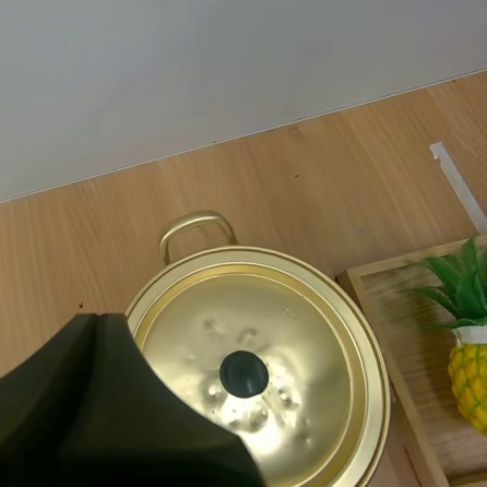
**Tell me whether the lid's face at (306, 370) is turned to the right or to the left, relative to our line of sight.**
To the right.

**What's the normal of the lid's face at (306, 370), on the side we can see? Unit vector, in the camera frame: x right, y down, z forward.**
(0.14, -0.33, -0.93)

